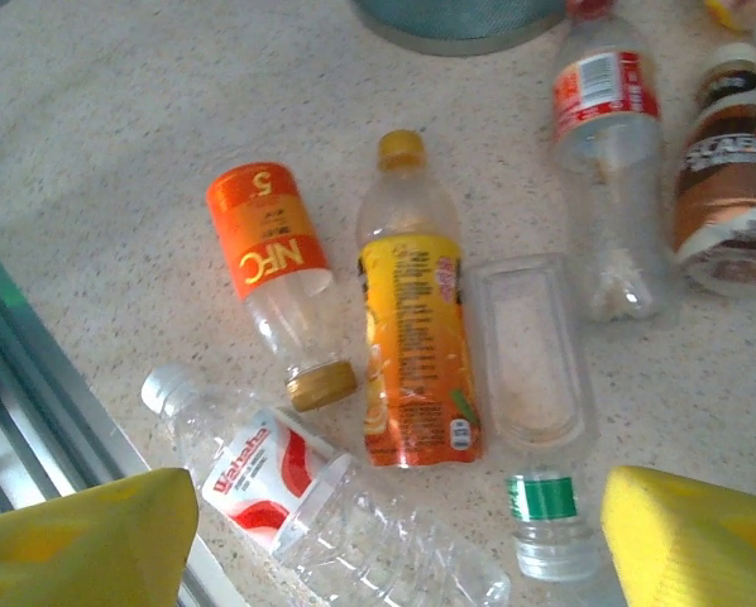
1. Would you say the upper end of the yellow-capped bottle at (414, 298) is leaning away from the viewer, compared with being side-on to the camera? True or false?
True.
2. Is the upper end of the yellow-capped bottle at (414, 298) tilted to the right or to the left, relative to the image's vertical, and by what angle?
To the left by 5°.
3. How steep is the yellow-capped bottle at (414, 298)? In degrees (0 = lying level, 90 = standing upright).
5°.
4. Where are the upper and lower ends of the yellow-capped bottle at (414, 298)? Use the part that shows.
(399, 130) and (428, 465)
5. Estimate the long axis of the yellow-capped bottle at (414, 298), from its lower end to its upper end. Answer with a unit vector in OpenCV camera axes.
[-0.05, -0.92, 0.38]
